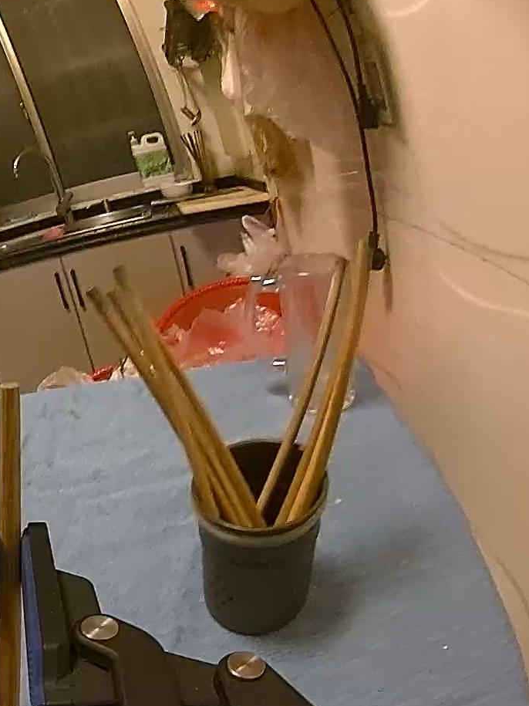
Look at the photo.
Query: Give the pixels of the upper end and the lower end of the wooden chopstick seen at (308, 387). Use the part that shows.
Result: (343, 258) and (258, 511)
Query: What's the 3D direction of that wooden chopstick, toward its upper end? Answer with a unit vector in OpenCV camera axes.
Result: (0.32, -0.95, 0.01)
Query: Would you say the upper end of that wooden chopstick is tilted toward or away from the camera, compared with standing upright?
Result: away
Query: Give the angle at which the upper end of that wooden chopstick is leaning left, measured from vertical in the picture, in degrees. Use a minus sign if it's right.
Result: -18
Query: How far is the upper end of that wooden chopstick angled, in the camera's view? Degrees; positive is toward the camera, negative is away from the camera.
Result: 2
